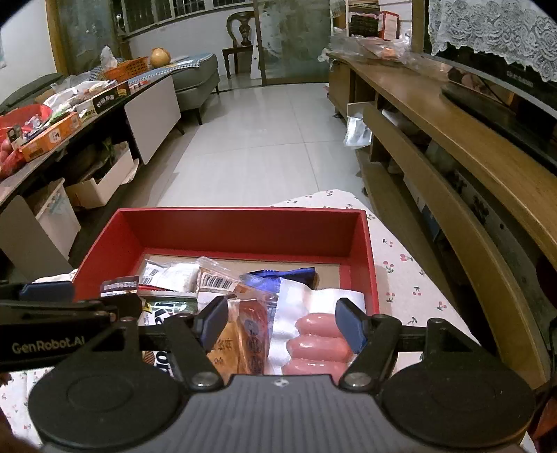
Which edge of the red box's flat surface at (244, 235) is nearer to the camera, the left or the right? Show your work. Normal (right, down, forward): (-0.12, 0.64, -0.76)
Result: Right
